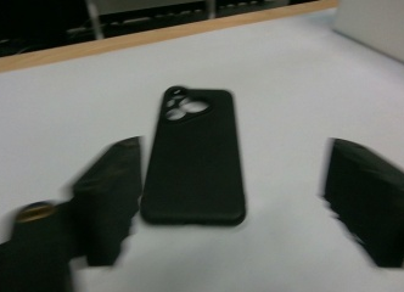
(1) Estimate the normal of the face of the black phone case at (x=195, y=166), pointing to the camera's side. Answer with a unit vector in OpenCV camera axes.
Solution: [0.01, -0.71, -0.71]
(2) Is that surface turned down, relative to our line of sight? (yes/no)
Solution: no
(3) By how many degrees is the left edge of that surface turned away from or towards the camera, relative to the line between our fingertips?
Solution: 2 degrees towards
